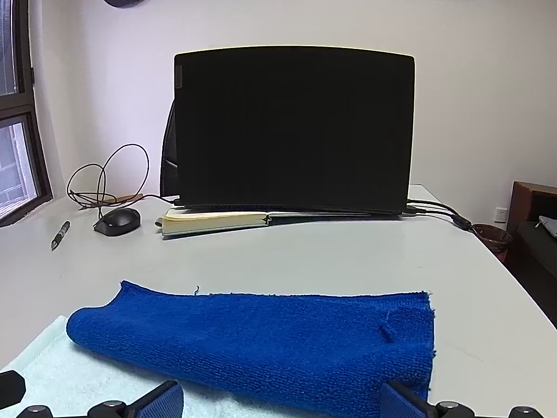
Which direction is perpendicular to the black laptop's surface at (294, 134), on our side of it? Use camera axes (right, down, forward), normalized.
(-0.07, 0.26, -0.96)
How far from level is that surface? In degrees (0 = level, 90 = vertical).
87°
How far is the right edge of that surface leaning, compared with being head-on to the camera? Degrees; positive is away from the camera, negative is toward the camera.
-2
